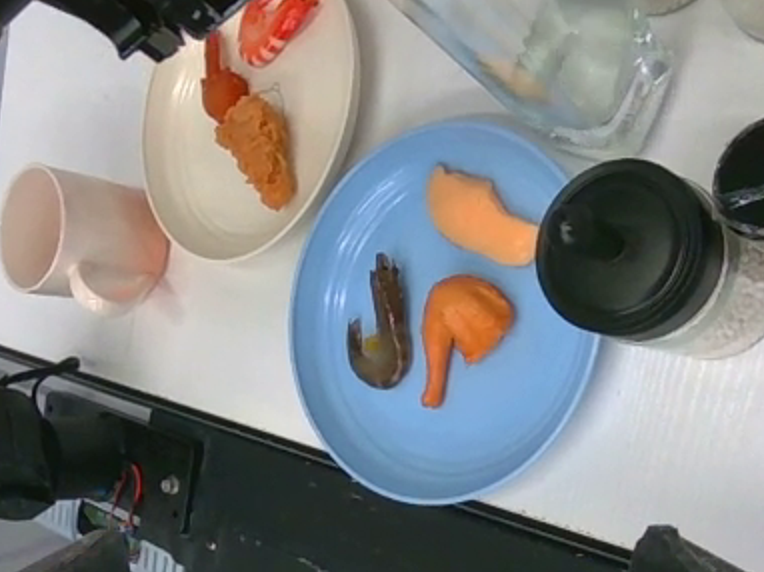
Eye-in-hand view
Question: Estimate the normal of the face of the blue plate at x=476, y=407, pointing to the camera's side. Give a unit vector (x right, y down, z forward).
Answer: x=-0.63, y=-0.14, z=-0.77

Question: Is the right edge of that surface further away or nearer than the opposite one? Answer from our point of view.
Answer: Nearer

